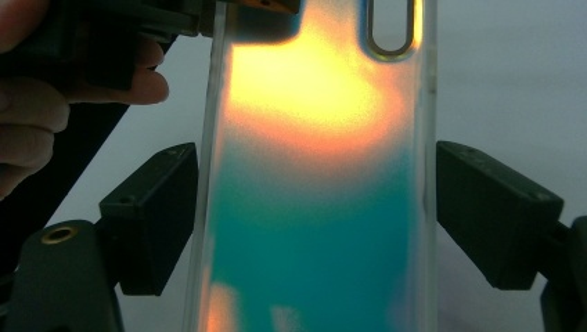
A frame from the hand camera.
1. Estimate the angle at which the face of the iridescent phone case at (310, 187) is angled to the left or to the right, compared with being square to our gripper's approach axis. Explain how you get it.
Normal (right, down, forward): x=-0.02, y=-0.12, z=-0.99
Fingers: x=-0.01, y=-0.31, z=0.95
Result: left by 2 deg
